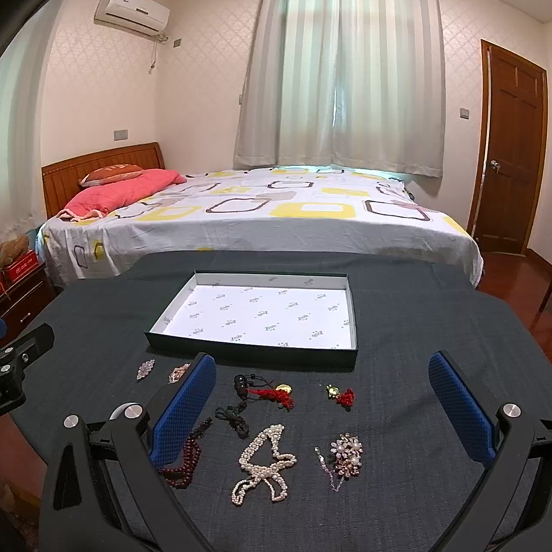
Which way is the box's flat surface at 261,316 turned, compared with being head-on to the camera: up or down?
up
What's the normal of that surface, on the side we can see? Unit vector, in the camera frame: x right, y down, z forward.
x=-0.06, y=-0.87, z=-0.49
